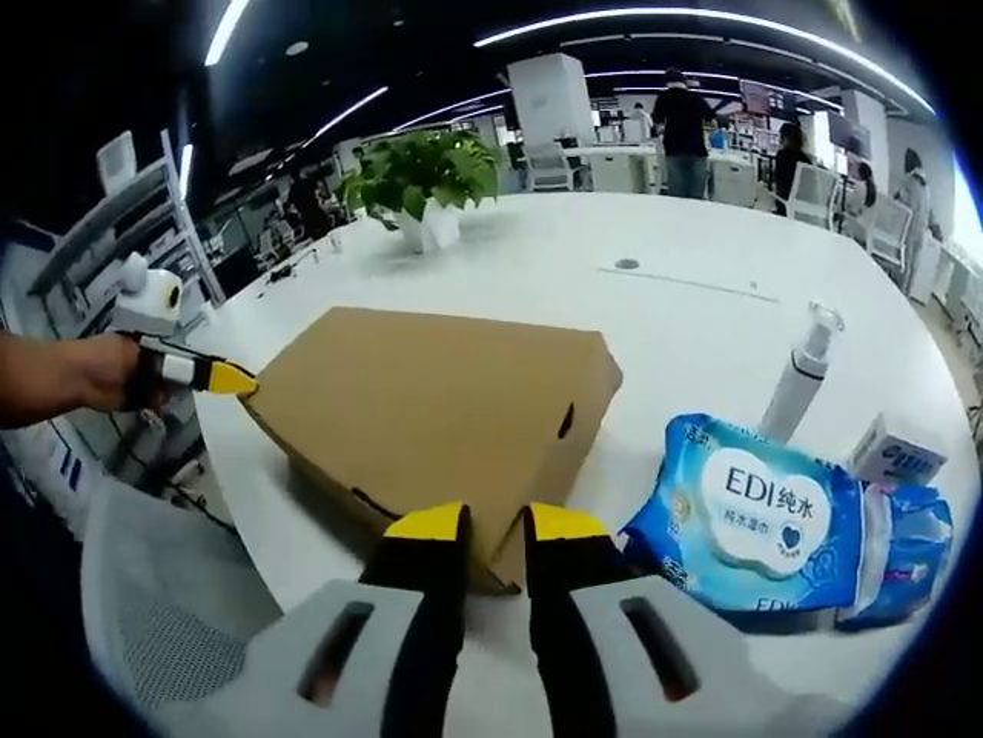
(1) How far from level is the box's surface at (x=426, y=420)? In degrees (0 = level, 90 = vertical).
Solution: 3°
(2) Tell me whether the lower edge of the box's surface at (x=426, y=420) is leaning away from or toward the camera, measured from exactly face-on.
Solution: toward
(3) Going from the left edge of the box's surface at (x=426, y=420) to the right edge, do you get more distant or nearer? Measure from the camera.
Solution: nearer
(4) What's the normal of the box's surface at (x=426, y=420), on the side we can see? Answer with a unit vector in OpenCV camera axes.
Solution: [-0.24, -0.71, -0.66]
